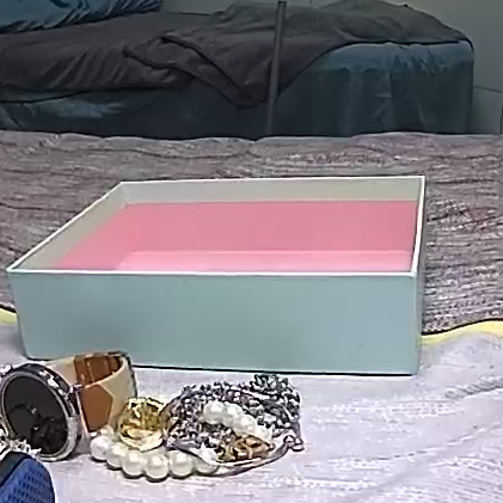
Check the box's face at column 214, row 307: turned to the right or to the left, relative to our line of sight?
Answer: left
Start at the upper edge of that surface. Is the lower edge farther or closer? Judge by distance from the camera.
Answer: farther
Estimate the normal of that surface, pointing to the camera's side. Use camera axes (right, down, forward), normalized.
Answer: x=-0.24, y=0.36, z=-0.90
